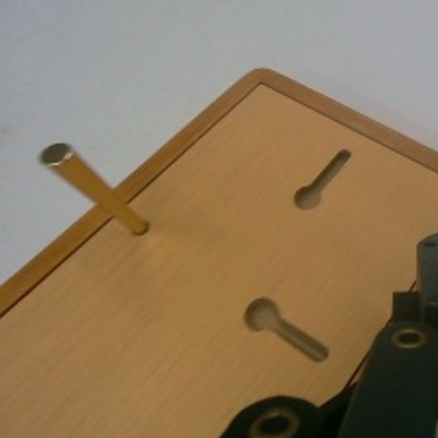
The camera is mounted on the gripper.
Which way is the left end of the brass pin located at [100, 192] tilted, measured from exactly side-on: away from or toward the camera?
Toward.
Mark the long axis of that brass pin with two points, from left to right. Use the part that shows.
[48, 147] and [144, 231]
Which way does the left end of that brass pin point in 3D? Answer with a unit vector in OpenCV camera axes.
(-0.35, -0.50, -0.79)
